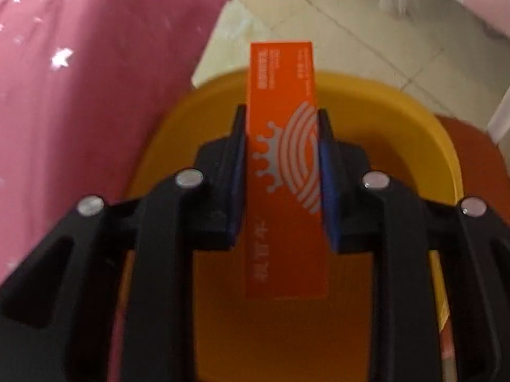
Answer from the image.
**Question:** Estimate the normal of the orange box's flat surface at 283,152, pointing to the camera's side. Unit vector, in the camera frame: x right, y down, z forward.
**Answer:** [-0.05, -0.14, -0.99]

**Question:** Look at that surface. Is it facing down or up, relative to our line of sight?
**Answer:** Up.

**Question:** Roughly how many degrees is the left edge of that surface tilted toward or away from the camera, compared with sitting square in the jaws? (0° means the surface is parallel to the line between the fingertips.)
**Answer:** Toward the camera by 1 degree.

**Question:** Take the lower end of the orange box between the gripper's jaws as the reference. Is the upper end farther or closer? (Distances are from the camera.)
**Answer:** Farther.

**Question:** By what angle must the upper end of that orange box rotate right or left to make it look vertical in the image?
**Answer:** Turn it right by 3 degrees.

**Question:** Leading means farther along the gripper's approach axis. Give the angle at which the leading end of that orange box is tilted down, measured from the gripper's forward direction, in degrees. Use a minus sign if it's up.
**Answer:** -42

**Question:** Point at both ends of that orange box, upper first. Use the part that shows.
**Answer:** 277,42 and 289,299

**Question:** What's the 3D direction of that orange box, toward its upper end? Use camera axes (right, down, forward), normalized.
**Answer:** [-0.01, -0.99, 0.13]

